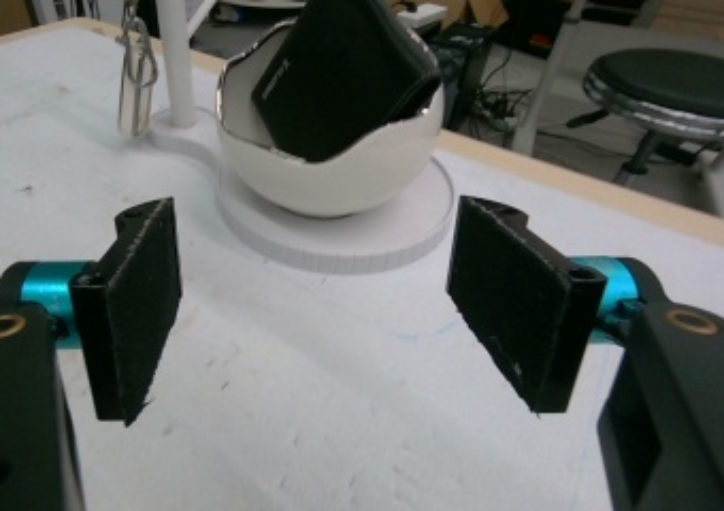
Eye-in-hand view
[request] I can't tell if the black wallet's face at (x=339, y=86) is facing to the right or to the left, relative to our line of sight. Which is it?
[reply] to the left
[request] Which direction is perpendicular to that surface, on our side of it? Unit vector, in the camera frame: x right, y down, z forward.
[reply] [-0.63, 0.10, -0.77]
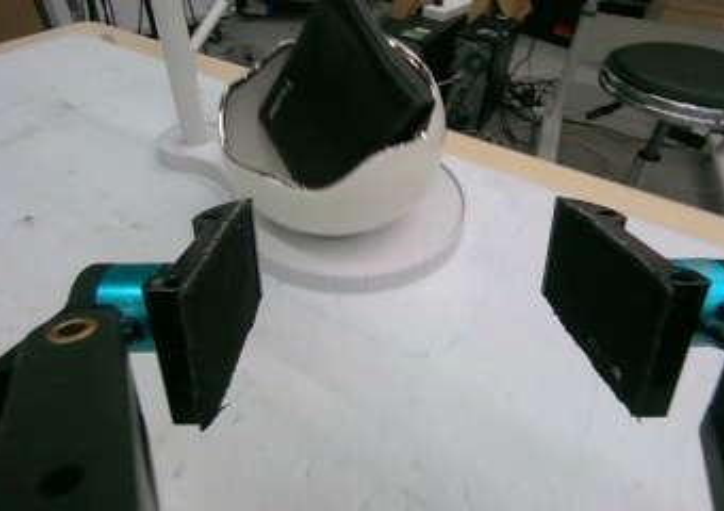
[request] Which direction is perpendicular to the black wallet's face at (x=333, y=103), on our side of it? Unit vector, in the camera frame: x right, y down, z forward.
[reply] [-0.69, 0.16, -0.70]
